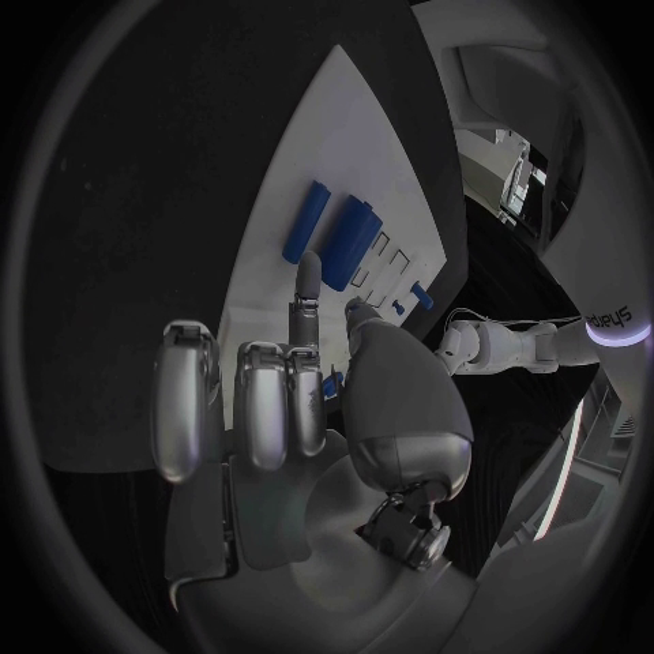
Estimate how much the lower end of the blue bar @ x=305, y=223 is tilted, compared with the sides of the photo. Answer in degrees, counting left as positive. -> 25
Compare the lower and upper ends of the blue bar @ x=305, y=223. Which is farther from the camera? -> Lower
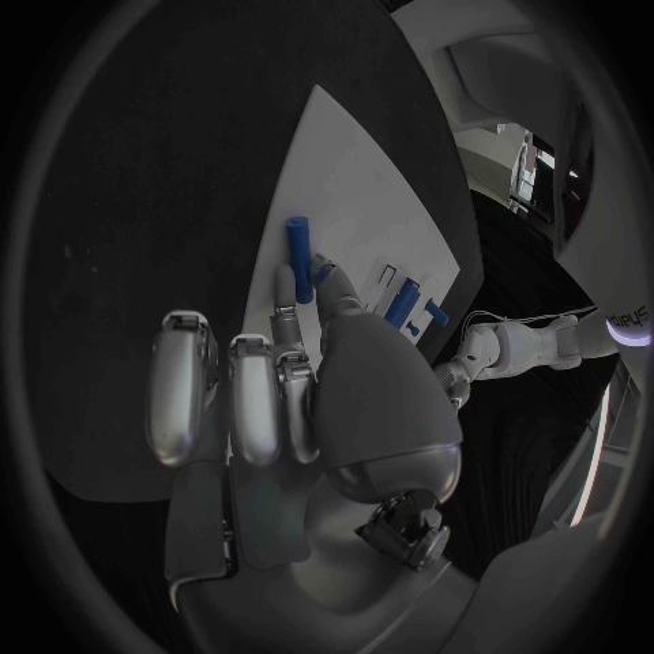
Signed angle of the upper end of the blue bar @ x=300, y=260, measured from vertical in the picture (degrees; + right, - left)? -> -6
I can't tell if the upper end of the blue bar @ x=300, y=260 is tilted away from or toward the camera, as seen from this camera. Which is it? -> Toward
